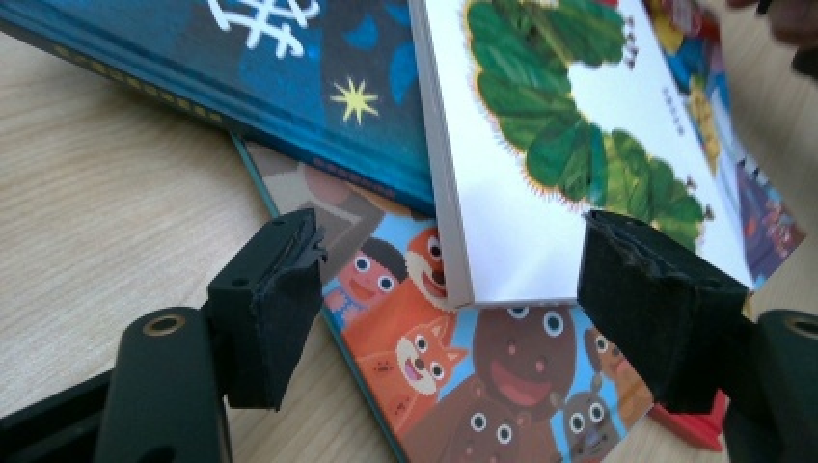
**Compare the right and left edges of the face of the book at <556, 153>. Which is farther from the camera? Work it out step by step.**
Normal (right, down, forward): x=0.37, y=-0.32, z=-0.87
Result: right

